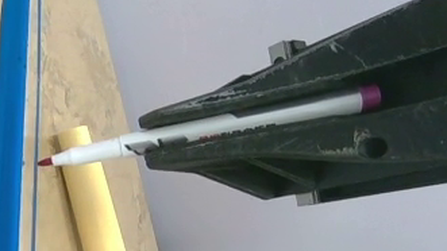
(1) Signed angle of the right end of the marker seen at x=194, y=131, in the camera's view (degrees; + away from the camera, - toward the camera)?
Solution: 7
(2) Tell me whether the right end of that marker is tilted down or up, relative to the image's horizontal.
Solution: up
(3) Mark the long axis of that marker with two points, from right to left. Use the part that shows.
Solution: x=380, y=94 and x=38, y=163
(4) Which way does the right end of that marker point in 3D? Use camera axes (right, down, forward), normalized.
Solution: (0.97, -0.18, 0.17)
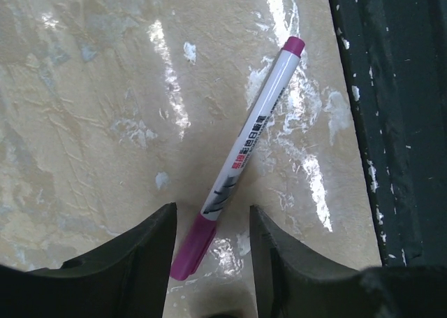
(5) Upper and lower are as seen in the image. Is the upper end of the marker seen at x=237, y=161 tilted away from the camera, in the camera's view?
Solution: no
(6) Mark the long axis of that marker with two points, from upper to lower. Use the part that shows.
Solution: x=298, y=38 and x=177, y=279
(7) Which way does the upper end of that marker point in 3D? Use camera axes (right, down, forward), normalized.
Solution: (0.44, -0.89, -0.16)
